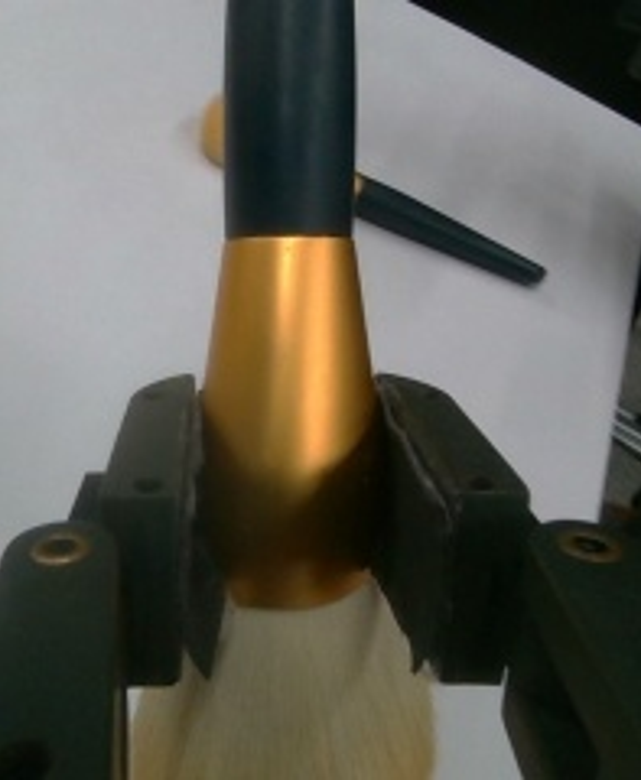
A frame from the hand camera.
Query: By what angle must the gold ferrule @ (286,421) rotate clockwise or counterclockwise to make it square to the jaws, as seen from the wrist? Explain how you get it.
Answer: Ends: upper (288,238); lower (283,607)
Axis, lower to upper (right, down, forward): x=0.02, y=-1.00, z=-0.06
Fingers: x=-0.14, y=-0.30, z=0.94
Result: 0°.
